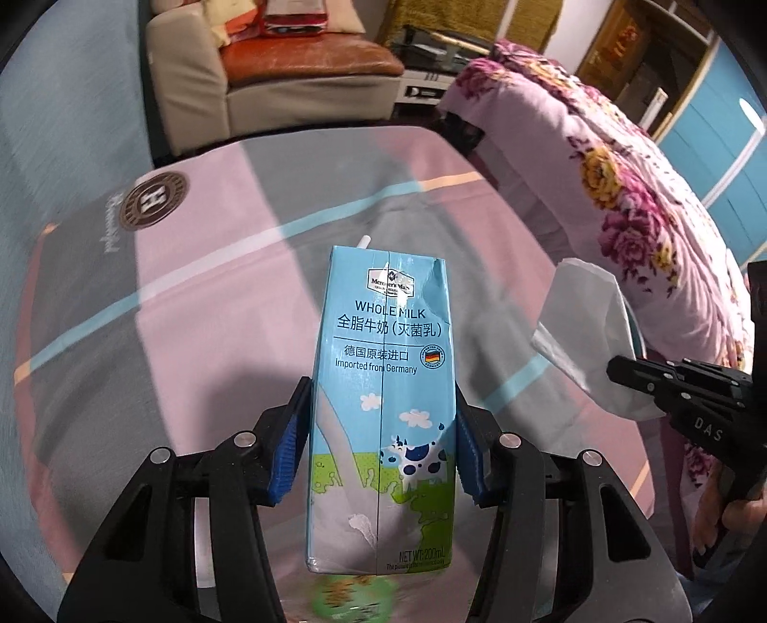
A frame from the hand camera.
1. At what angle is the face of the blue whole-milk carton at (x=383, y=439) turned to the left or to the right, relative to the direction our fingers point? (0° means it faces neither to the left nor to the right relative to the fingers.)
To the right by 11 deg
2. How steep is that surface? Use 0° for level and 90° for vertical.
2 deg
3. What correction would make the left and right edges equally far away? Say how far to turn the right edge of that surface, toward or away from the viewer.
Turn it toward the viewer by 11 deg
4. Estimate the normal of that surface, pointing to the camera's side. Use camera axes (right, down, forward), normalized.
[0.18, -0.41, -0.90]
